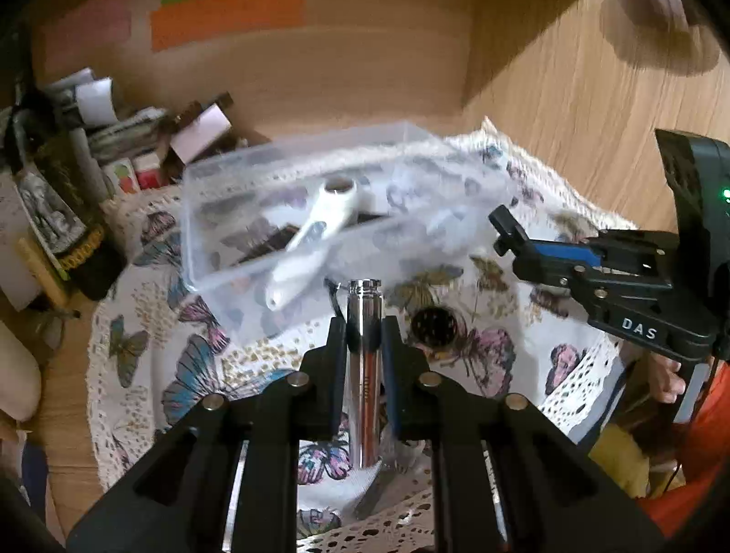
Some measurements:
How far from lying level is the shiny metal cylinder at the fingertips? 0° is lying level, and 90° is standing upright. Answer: 36 deg
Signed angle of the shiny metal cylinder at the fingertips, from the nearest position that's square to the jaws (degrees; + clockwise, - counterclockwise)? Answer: -1
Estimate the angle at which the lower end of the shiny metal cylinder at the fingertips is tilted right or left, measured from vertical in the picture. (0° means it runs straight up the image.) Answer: Right by 1 deg
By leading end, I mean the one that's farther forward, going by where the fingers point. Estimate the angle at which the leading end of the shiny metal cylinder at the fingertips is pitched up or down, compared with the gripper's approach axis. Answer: Up by 65 deg
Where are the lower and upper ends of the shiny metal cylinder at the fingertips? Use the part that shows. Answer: (x=365, y=468) and (x=363, y=279)
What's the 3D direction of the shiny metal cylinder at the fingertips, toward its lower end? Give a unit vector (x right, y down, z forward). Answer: (0.01, 1.00, -0.09)
